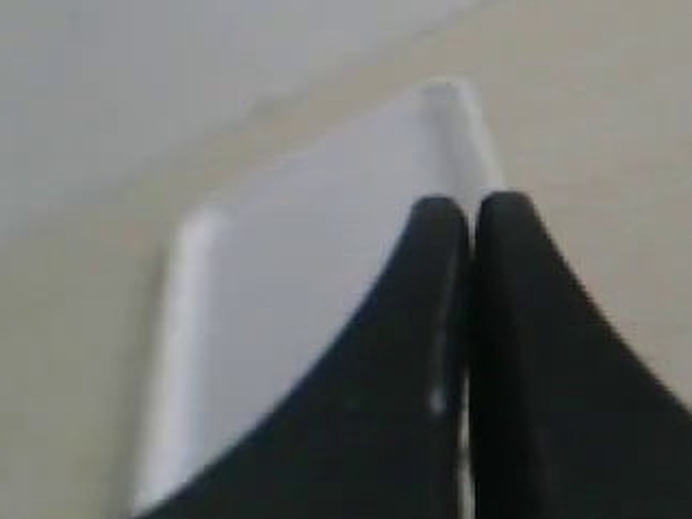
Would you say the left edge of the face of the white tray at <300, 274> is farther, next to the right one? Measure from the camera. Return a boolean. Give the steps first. Normal (right, down, forward): x=-0.52, y=-0.66, z=-0.54
Result: true
